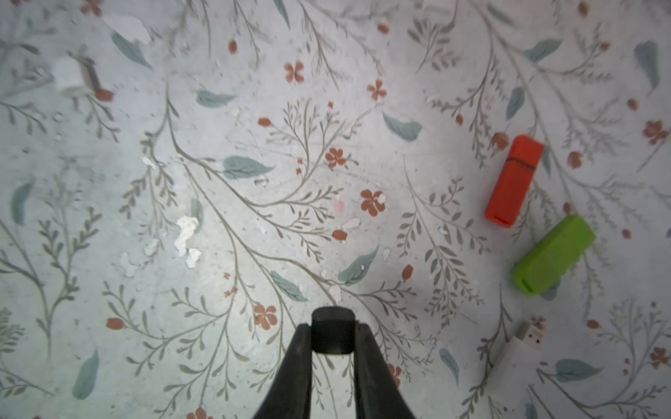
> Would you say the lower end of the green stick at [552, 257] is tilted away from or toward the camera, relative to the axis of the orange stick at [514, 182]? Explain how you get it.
Ends: lower [520, 290]; upper [587, 219]
Axis, upper to lower (right, down, forward): [-0.74, 0.67, -0.06]
Other ends: lower [496, 224]; upper [532, 136]
Other axis, upper to lower: [-0.42, 0.91, -0.02]
Result: Toward.
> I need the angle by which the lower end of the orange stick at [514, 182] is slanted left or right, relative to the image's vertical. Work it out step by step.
Ends: lower [496, 224]; upper [532, 136]
Result: Left by 22°.
